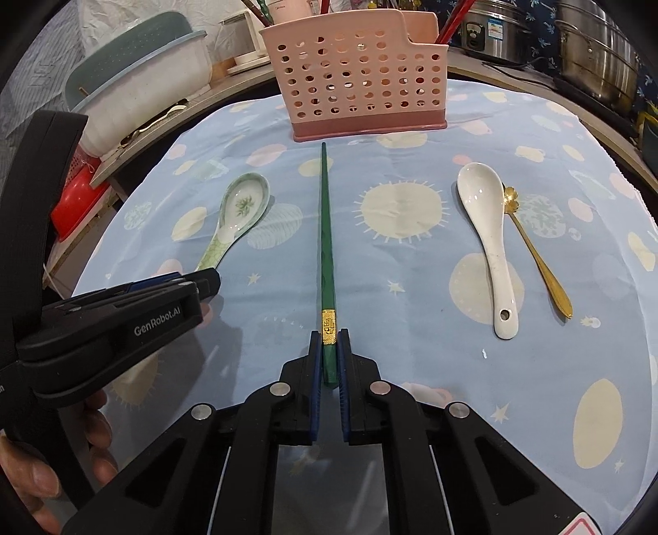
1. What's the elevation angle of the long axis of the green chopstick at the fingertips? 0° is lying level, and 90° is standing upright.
3 degrees
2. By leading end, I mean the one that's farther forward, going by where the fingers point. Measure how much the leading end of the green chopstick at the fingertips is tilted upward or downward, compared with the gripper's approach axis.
39 degrees up
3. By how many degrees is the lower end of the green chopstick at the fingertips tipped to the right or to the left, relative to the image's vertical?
2 degrees right
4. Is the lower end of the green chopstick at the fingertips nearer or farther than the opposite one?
nearer
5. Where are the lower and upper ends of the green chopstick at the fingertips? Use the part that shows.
(x=331, y=387) and (x=323, y=142)
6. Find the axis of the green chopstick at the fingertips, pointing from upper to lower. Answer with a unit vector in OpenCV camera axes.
(0.03, 0.78, -0.62)
